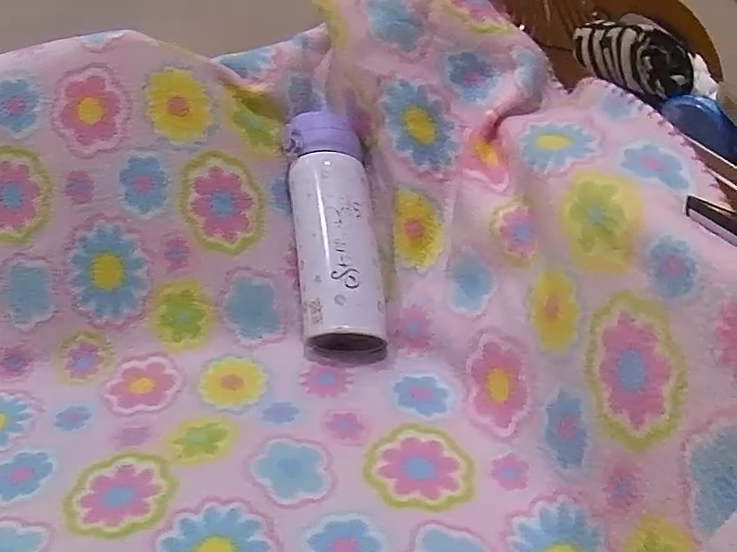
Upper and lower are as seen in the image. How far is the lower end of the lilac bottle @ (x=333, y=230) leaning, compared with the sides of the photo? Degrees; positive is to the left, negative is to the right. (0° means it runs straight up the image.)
-6
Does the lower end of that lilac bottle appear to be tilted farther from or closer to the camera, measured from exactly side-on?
Closer
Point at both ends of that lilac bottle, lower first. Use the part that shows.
(x=342, y=352) and (x=317, y=110)
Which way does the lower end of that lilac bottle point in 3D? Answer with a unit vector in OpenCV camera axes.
(0.03, 0.93, -0.36)
